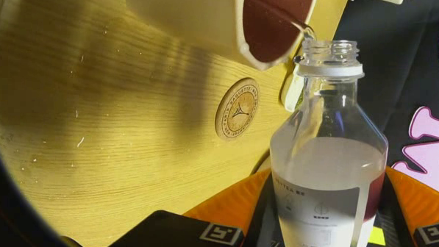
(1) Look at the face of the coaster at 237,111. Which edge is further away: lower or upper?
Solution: Lower
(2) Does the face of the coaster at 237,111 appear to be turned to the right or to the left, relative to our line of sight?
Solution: Right
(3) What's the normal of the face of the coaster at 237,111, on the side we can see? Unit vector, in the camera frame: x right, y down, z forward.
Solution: [0.77, 0.28, -0.58]
